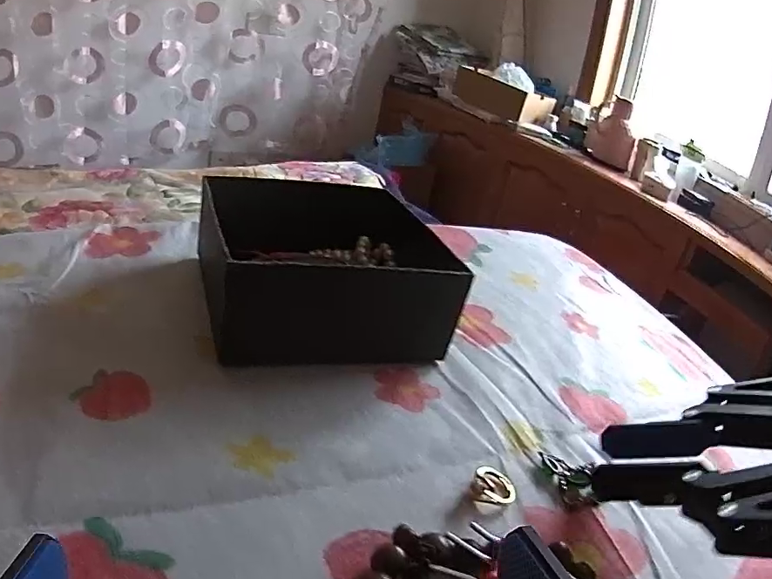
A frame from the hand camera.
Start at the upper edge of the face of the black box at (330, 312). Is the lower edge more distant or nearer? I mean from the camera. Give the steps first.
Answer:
Normal (right, down, forward): (0.35, 0.52, -0.78)
Result: More distant.
